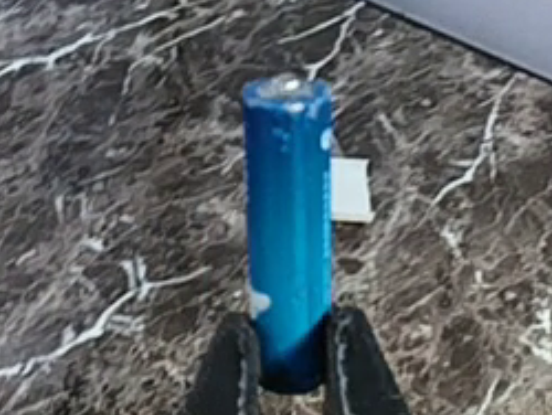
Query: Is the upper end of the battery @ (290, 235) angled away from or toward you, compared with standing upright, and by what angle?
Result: Away by 24°
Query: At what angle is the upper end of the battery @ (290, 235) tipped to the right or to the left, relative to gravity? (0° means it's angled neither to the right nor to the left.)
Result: Left by 10°
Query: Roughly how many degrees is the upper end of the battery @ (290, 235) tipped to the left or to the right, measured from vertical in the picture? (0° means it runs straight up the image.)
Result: Left by 1°
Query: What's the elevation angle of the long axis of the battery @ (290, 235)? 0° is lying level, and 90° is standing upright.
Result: 64°
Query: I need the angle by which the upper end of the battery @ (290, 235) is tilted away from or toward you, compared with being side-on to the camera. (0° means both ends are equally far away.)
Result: Toward by 26°
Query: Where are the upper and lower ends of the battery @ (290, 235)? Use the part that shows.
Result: (287, 75) and (293, 394)
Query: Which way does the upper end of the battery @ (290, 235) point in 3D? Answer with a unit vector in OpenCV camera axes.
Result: x=-0.02, y=-0.92, z=-0.39
